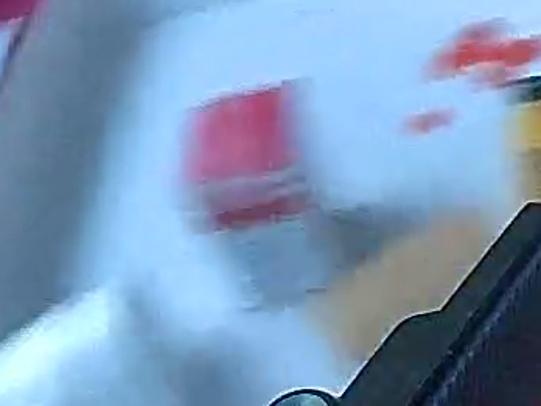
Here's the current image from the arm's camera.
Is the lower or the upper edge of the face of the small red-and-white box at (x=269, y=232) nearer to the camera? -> Upper
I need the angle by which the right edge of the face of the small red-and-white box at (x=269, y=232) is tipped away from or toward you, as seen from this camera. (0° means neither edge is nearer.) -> Toward by 5°
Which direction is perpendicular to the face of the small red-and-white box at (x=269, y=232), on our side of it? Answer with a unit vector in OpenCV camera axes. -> x=-0.07, y=0.72, z=-0.69
